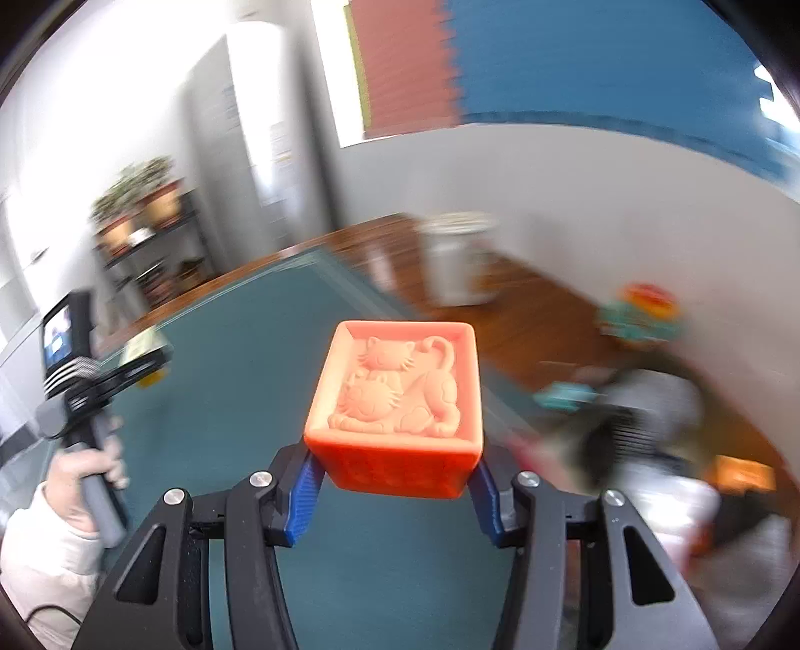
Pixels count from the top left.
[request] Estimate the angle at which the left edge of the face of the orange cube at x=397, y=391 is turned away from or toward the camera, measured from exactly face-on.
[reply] Away by 6 degrees.
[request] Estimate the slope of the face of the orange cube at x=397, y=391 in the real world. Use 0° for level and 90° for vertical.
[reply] 12 degrees.
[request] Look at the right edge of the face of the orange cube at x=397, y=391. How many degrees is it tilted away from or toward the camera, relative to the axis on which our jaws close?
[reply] Toward by 6 degrees.
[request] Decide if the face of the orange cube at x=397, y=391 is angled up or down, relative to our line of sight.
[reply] Up.
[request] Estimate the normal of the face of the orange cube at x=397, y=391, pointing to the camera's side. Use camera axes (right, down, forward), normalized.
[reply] (-0.08, -0.70, -0.71)
